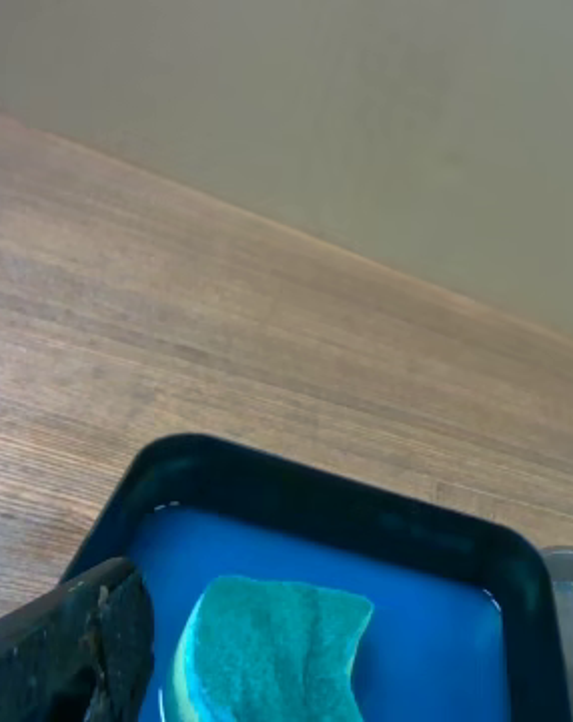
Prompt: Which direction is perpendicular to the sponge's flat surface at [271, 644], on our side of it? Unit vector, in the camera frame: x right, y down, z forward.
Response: x=0.27, y=-0.78, z=-0.56

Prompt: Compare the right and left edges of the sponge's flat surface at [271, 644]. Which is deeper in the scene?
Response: Right.

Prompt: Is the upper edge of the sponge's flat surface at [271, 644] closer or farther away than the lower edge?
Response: Farther away.

